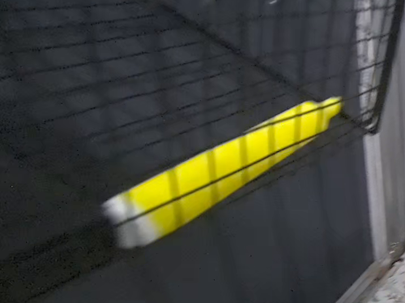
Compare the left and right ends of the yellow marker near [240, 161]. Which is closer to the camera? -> Left.
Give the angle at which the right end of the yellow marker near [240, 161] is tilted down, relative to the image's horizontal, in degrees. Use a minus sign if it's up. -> -31
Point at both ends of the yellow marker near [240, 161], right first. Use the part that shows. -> [341, 101] and [110, 238]
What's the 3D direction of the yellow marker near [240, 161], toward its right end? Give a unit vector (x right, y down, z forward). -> x=0.66, y=-0.45, z=0.60
